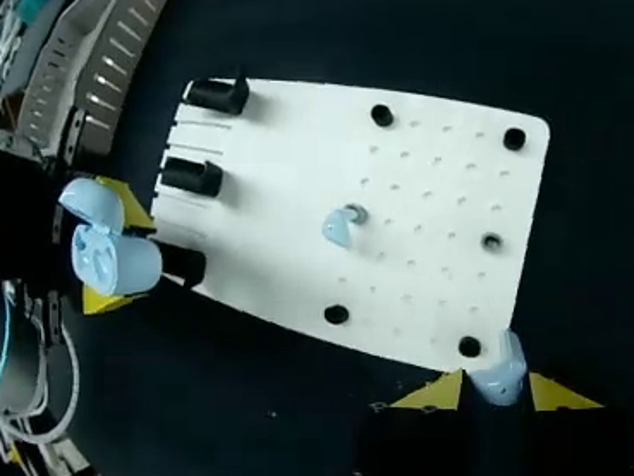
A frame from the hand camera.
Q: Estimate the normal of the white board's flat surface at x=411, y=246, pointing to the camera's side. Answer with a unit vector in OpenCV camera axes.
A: x=-0.45, y=-0.05, z=-0.89
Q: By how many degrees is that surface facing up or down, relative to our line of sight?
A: Up by 2°.
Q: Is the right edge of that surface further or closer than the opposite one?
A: Closer.
